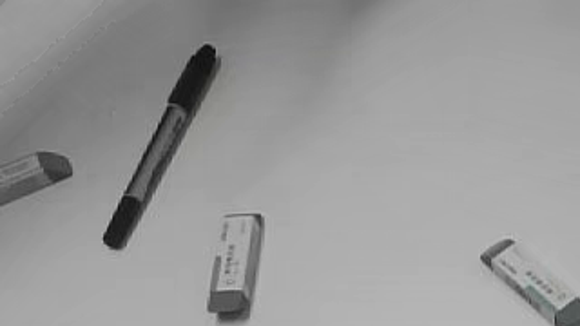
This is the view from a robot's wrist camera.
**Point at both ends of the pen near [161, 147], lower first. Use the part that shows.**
[111, 247] and [212, 46]

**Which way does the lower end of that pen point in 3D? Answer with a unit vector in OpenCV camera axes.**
(-0.32, 0.74, -0.59)

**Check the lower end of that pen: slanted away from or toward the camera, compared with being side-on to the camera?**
Toward

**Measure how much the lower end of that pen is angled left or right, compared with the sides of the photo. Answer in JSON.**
{"direction": "left", "degrees": 27}

